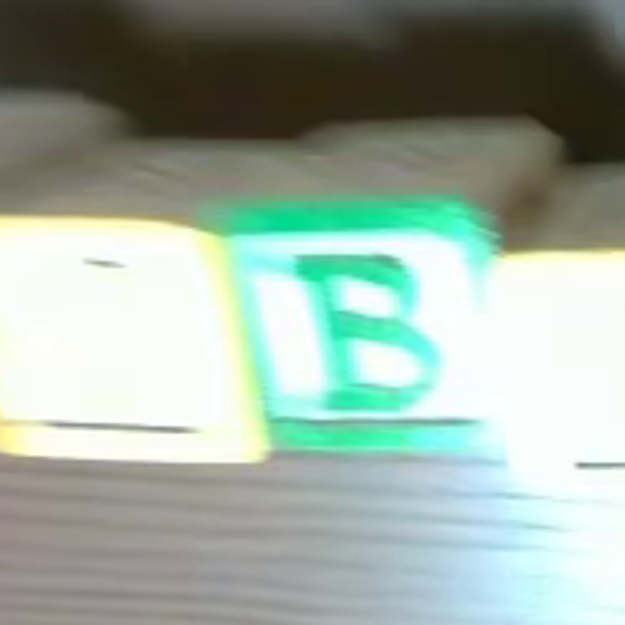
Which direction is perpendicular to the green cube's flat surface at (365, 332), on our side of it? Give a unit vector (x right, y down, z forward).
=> (-0.44, 0.40, -0.80)
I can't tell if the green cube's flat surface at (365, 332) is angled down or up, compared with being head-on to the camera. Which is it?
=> Down
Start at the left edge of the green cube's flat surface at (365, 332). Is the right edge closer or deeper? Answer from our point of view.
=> Closer
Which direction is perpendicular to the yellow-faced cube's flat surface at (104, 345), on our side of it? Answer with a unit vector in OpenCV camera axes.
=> (-0.43, 0.41, -0.80)
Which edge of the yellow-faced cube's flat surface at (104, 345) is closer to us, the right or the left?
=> Right
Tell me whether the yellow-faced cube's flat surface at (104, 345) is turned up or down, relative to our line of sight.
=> Down
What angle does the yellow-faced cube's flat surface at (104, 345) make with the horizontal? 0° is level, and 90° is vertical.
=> 1°
